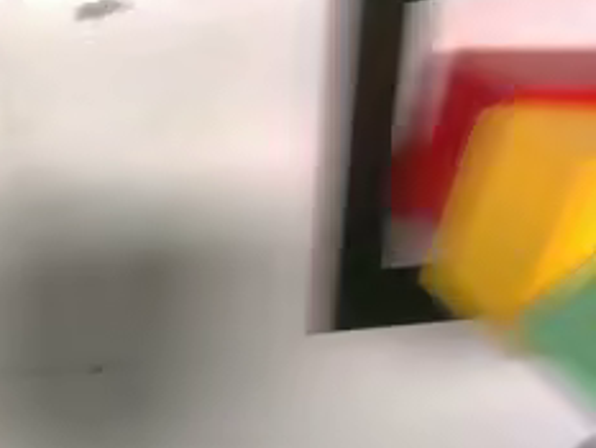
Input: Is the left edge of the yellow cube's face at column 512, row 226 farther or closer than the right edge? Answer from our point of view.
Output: farther
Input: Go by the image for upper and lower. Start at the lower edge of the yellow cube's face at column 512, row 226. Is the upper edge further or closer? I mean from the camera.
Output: further
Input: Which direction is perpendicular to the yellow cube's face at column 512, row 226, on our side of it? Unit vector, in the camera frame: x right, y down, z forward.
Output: x=-0.94, y=-0.10, z=-0.32
